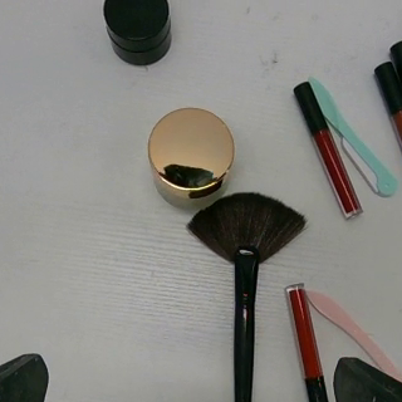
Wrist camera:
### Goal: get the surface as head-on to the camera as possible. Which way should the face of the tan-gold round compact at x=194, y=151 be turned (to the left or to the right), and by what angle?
0 degrees.

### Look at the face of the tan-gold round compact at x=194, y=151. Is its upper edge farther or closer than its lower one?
Farther.

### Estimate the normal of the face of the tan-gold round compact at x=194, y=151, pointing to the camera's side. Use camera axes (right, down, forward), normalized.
[0.01, -0.26, -0.97]

